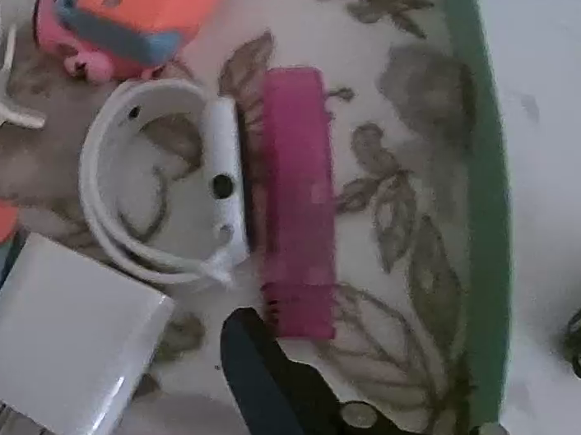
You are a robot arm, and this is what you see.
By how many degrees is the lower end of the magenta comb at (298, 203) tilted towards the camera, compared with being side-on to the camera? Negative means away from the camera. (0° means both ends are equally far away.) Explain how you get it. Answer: Ends: lower (292, 339); upper (292, 67)
Axis, upper to lower (right, down, forward): x=0.00, y=0.96, z=-0.29
Result: 20
